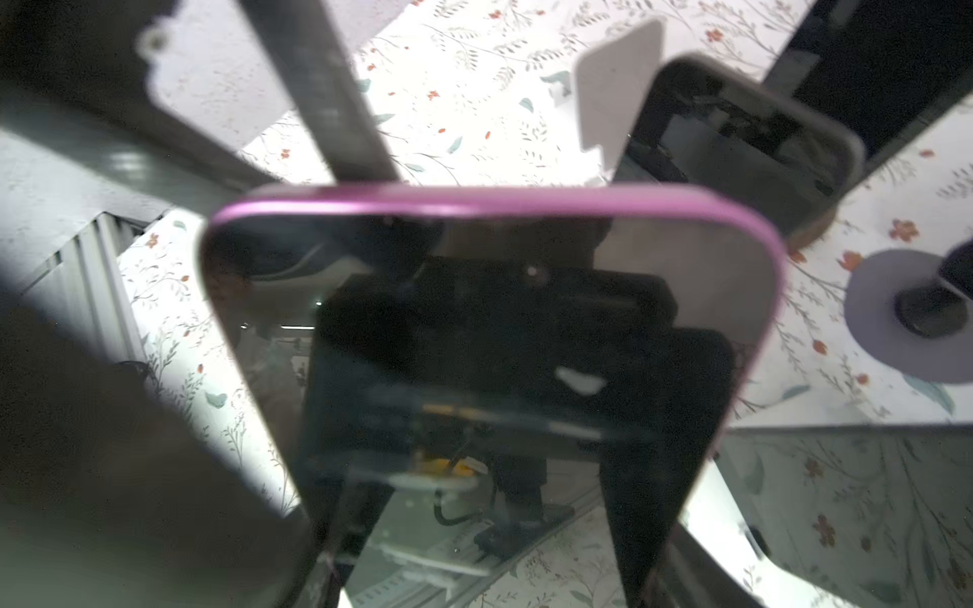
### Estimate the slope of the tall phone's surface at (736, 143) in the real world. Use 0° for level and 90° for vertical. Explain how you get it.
Normal (right, down, forward): (-0.79, 0.53, -0.32)
Up: (-0.20, -0.26, -0.94)
Result: 71 degrees

